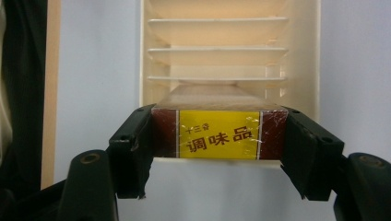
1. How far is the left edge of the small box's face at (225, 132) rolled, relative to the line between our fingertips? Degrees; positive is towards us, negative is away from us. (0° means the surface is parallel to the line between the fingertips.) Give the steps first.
Normal (right, down, forward): x=0.00, y=0.24, z=-0.97
Line between the fingertips: x=1.00, y=0.01, z=0.01
Result: -1
